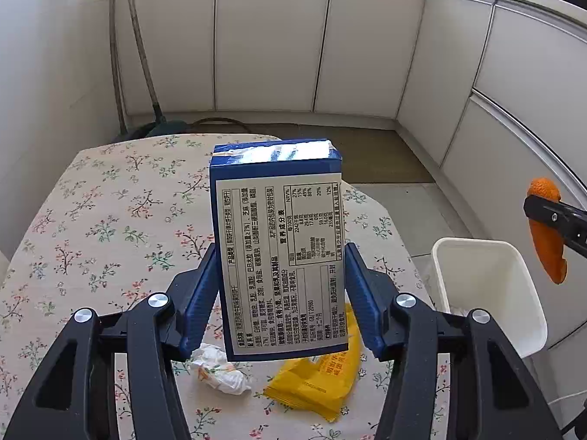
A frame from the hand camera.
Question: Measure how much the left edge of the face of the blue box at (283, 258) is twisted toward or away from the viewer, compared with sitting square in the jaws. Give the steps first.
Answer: Normal (right, down, forward): [0.11, 0.06, -0.99]
Line between the fingertips: [1.00, 0.00, 0.05]
Result: Toward by 3°.

